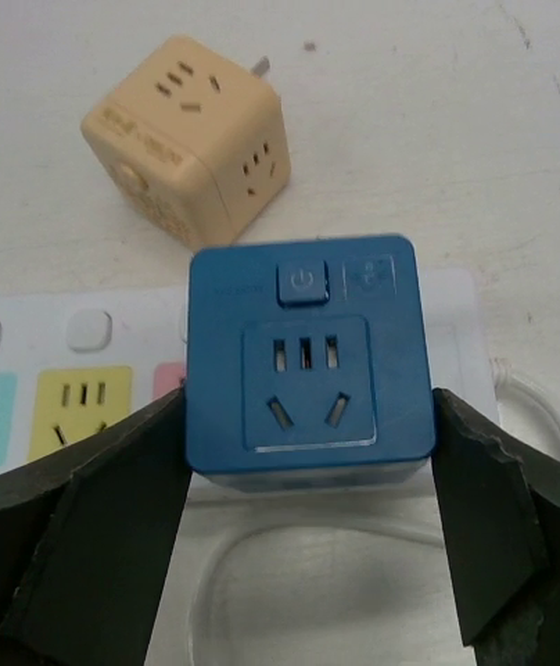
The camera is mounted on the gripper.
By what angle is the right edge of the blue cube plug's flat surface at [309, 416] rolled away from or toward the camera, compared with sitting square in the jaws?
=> Toward by 2°.
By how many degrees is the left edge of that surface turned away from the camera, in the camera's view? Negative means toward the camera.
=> 4
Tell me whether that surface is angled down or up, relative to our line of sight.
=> Up.
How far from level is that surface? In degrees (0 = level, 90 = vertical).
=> 1°.
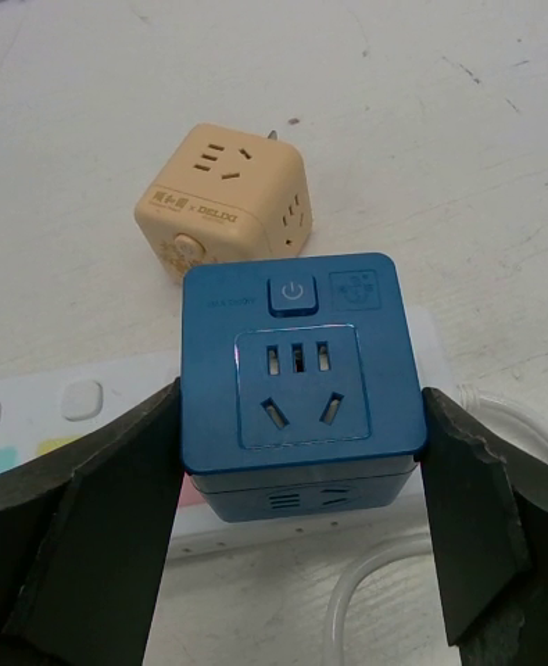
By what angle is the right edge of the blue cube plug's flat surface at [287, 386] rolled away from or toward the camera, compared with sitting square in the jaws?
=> Away by 3°.
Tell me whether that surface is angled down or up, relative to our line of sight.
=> Up.
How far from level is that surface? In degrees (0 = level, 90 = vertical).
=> 7°.
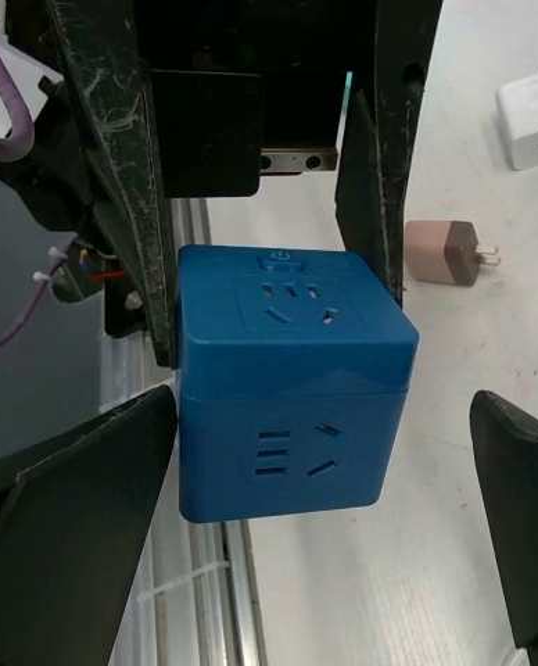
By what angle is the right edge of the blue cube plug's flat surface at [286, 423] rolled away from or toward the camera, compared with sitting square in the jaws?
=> Away by 16°.
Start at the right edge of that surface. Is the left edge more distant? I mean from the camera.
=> No.
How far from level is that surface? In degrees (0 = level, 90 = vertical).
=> 67°.
